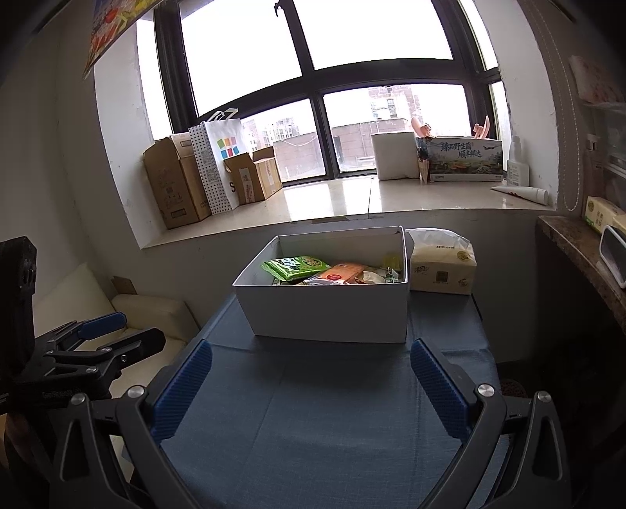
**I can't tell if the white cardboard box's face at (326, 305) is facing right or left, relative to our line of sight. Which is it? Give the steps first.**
Normal (right, down, forward): x=-0.27, y=0.47, z=-0.84
Result: left

